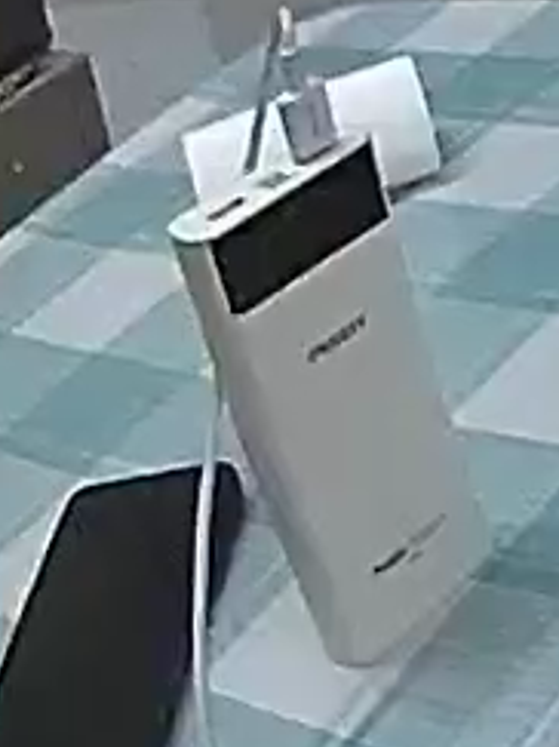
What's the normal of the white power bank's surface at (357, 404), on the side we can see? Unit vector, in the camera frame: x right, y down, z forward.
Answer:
[0.53, 0.20, -0.82]
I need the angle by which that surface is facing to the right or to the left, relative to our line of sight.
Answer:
to the right by 36°
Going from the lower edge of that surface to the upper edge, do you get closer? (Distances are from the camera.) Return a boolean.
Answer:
true
